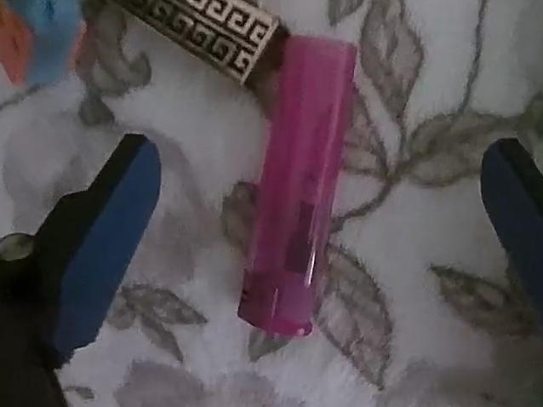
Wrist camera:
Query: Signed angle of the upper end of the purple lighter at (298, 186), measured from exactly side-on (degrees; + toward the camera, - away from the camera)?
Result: 3
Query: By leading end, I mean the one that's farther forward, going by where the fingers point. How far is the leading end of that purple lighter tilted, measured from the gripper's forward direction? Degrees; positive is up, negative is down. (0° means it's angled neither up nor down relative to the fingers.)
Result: 57
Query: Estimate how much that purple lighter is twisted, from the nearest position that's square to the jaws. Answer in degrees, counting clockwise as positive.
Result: 13
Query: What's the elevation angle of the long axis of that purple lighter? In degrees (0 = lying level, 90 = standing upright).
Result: 3°.
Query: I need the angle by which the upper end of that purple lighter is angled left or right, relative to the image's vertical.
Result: Right by 11°.
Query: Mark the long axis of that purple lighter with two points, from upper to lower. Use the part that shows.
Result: (327, 38) and (267, 332)
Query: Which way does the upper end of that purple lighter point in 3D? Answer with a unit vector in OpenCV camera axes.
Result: (0.20, -0.98, -0.08)
